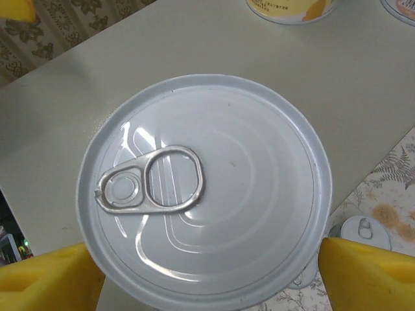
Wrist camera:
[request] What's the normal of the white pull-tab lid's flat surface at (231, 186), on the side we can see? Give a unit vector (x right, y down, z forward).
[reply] x=-0.04, y=-0.33, z=-0.94
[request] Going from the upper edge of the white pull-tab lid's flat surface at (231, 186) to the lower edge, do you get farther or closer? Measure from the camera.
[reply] closer
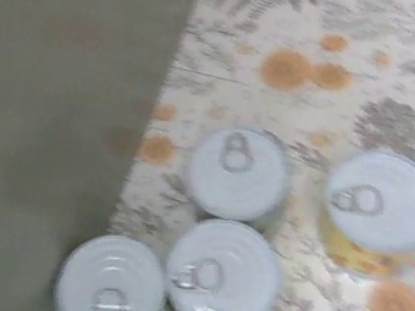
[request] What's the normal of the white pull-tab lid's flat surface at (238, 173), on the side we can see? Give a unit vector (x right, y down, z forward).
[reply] x=-0.07, y=-0.45, z=-0.89
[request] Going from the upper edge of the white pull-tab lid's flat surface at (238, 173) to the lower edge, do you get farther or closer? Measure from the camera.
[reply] closer
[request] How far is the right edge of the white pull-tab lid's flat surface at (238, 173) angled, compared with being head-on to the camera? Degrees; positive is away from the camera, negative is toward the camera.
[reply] -2
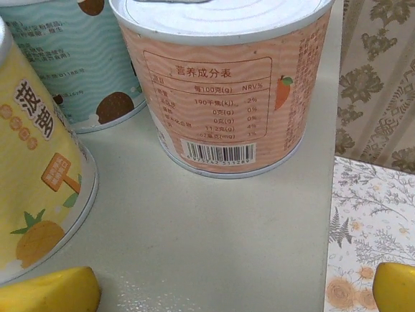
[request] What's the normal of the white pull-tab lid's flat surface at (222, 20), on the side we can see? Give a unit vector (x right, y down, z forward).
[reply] x=-0.12, y=-0.66, z=-0.74
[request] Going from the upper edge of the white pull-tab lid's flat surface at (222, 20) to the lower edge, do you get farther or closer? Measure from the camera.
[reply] closer
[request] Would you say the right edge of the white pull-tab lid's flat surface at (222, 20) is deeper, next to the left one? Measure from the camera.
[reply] no
